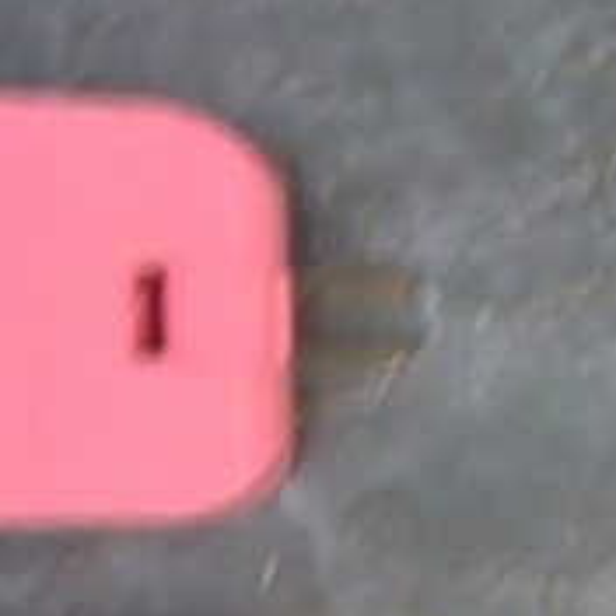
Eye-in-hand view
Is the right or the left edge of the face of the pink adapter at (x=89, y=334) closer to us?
The right edge.
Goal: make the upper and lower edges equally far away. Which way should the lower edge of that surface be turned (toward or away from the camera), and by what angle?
Turn it away from the camera by 5°.
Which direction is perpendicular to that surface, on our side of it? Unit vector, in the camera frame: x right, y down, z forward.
x=-0.20, y=-0.11, z=-0.97
